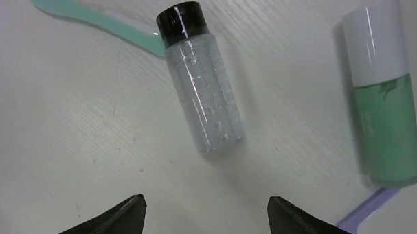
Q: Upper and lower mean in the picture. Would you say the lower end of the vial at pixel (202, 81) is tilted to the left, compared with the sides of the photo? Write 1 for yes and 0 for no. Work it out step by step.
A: Ends: lower (222, 148); upper (178, 4)
Result: 0
